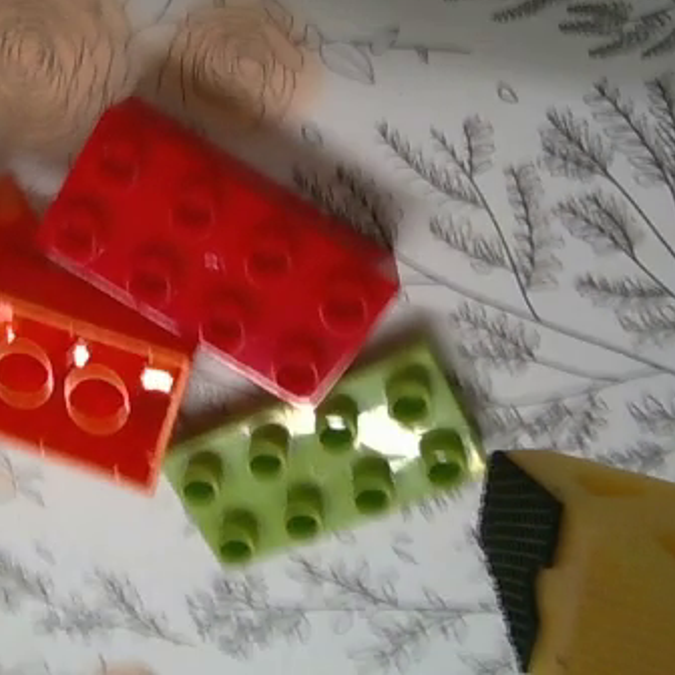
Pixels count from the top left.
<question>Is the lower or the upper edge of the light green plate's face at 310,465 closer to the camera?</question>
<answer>the upper edge</answer>
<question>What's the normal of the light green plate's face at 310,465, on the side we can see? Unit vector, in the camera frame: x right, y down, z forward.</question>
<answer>(-0.01, 0.39, -0.92)</answer>
